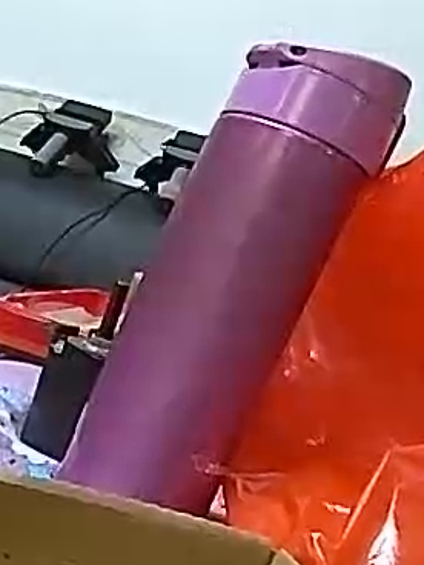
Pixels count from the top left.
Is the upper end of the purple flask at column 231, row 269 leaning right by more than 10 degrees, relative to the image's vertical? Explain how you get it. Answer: Ends: upper column 343, row 41; lower column 125, row 506
Result: yes
